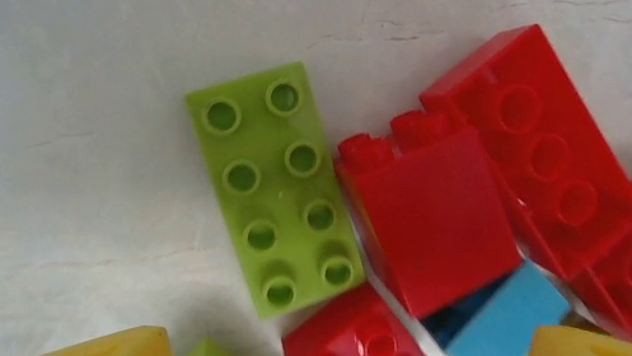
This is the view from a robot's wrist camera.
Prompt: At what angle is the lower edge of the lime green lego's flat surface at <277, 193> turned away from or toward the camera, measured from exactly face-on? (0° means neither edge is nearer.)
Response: 12° away from the camera

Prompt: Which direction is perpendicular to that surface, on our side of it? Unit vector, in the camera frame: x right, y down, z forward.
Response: x=0.13, y=0.17, z=-0.98

